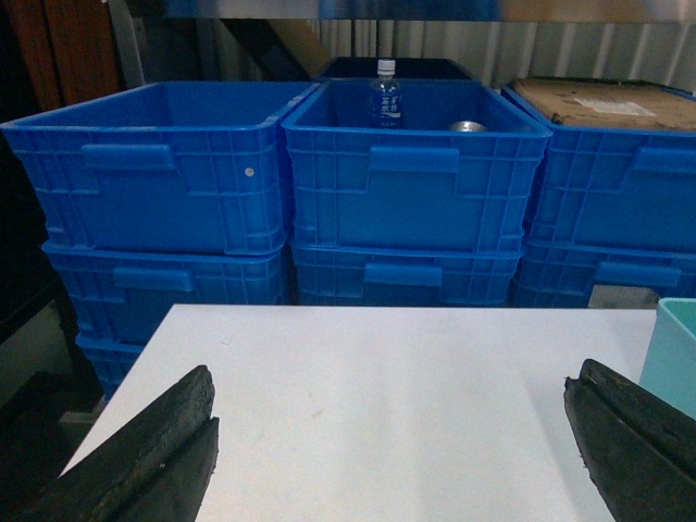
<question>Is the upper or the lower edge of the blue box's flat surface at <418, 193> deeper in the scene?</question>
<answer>the lower edge</answer>
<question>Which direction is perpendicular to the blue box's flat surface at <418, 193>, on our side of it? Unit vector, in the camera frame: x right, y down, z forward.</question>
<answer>[-0.07, 0.52, -0.85]</answer>
